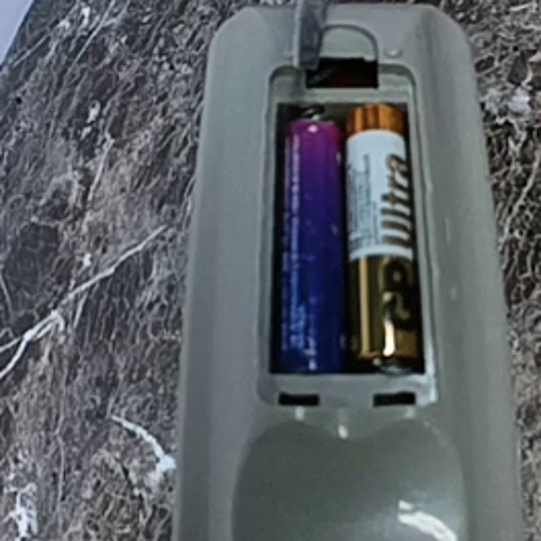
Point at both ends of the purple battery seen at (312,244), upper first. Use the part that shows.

(317,115) and (308,372)

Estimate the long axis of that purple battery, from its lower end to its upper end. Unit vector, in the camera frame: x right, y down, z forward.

(0.06, -0.91, 0.40)

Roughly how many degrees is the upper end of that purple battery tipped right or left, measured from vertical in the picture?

Right by 2°

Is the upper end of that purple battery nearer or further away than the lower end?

Further away

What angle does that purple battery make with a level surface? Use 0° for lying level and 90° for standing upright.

5°

